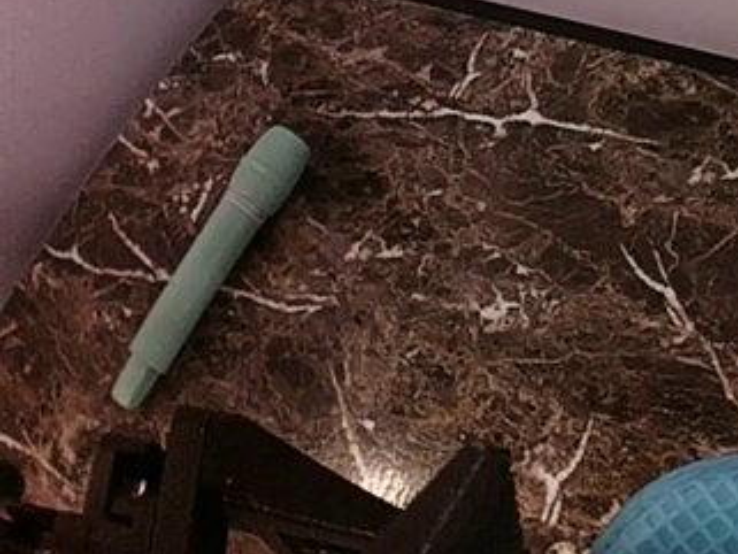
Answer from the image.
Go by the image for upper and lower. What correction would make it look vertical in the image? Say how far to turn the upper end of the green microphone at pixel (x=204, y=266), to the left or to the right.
Turn it 33 degrees left

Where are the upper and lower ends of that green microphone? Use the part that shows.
(x=295, y=133) and (x=120, y=405)

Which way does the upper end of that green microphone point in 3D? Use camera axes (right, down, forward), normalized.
x=0.52, y=-0.83, z=0.19

